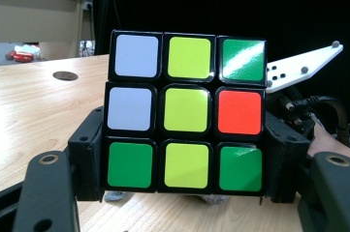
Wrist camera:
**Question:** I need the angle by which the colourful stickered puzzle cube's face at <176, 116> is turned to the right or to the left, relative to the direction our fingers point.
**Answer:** 1° left

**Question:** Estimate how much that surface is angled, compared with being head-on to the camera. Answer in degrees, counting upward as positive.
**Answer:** 4

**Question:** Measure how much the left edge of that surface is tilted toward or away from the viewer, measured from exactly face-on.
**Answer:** 5° toward

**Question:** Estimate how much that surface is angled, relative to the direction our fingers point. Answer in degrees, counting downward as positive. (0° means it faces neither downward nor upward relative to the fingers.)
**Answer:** -22

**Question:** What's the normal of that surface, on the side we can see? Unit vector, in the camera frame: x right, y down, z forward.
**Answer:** [0.08, -0.07, -0.99]

